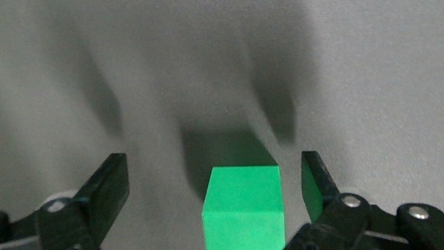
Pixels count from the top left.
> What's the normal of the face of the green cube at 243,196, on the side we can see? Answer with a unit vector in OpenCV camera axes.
[-0.06, -0.91, -0.42]
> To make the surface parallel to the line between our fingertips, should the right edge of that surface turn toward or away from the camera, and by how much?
Turn it away from the camera by 2 degrees
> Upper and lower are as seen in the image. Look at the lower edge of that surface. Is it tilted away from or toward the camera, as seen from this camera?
Toward the camera
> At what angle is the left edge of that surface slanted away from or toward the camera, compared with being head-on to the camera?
Away from the camera by 4 degrees
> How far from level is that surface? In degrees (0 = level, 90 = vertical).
90 degrees
